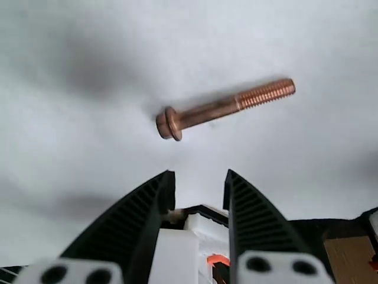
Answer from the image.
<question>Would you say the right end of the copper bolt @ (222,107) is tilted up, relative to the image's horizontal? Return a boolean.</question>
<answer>True</answer>
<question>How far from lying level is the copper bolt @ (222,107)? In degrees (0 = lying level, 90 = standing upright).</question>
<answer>3°</answer>
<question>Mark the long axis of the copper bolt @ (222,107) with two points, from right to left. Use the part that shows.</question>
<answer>(294,82) and (157,130)</answer>
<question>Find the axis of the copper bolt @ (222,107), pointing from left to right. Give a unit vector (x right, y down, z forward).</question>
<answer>(0.92, -0.29, -0.28)</answer>
